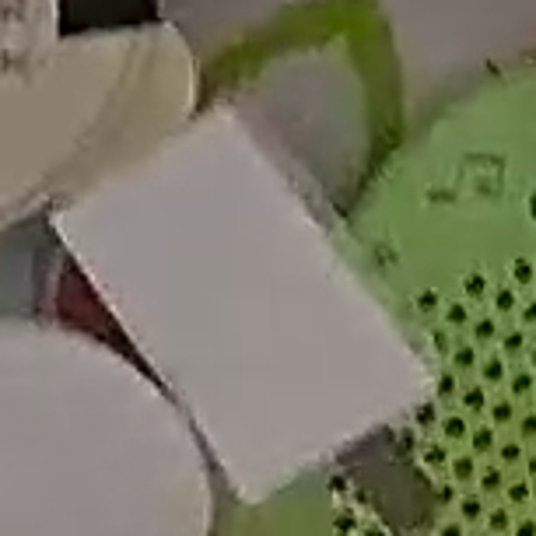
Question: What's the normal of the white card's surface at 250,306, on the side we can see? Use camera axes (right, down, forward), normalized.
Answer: [-0.15, 0.07, -0.99]

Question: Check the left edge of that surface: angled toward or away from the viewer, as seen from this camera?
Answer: away from the viewer

